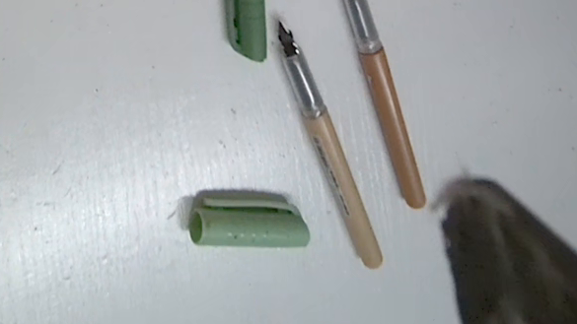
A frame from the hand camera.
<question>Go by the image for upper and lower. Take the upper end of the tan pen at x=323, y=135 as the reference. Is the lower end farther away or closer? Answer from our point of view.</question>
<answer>farther away</answer>
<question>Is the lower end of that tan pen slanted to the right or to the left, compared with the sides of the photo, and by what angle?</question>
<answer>to the right by 22°</answer>
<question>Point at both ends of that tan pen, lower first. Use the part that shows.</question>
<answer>x=376, y=268 and x=278, y=21</answer>
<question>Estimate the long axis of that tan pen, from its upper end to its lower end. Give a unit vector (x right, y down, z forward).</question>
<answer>[0.32, 0.78, 0.54]</answer>
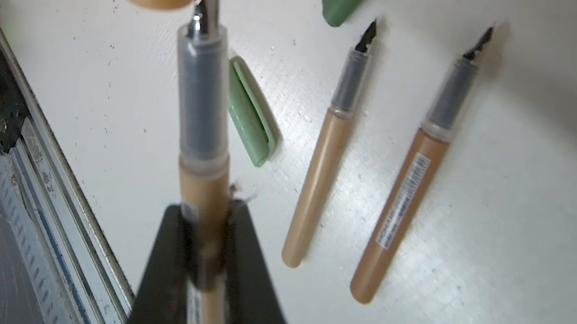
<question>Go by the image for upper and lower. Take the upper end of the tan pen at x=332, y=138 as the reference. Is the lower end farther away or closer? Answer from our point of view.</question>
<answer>farther away</answer>
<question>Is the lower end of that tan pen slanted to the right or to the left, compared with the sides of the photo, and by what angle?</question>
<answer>to the left by 18°</answer>
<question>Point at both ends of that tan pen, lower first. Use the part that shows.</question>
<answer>x=291, y=267 and x=370, y=20</answer>
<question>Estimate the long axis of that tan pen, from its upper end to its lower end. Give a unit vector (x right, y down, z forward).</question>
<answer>[-0.31, 0.84, 0.45]</answer>
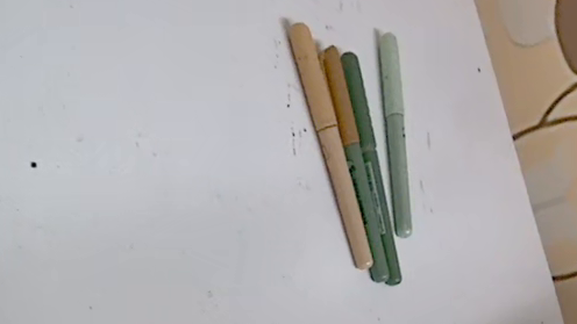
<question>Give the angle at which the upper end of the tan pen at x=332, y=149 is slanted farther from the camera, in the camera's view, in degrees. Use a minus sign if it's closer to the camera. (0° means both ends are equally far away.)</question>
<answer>7</answer>
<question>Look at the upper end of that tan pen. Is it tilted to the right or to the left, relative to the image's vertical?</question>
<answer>to the left</answer>
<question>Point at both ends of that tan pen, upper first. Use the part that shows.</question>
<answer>x=297, y=22 and x=365, y=269</answer>
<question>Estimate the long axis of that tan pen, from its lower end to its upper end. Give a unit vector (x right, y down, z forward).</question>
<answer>[-0.28, -0.95, 0.11]</answer>
